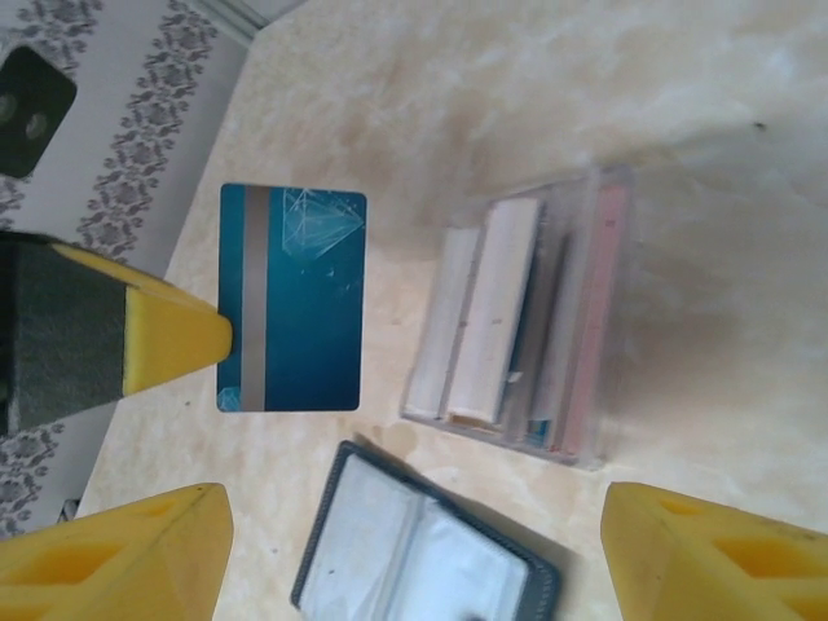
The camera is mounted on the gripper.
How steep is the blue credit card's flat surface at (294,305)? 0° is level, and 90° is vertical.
62 deg
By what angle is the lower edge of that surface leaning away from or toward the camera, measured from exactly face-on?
Away from the camera by 2 deg
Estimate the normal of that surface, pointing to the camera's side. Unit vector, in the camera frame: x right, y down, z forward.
[0.25, 0.05, -0.97]
